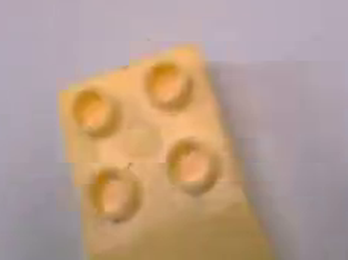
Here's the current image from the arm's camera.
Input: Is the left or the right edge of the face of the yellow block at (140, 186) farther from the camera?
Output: the left edge
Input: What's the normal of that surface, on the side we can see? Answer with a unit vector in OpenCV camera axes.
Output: [-0.16, -0.13, -0.98]
